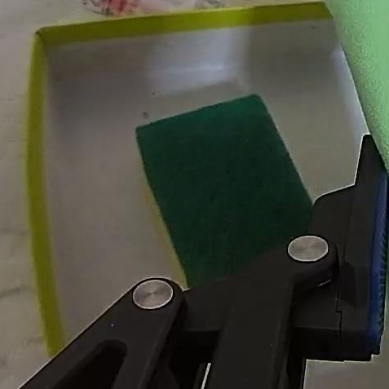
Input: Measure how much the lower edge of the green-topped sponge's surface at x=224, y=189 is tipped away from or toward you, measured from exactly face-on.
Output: toward me by 16 deg
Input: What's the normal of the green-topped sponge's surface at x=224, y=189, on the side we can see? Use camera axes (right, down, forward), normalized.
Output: (-0.06, -0.26, -0.96)
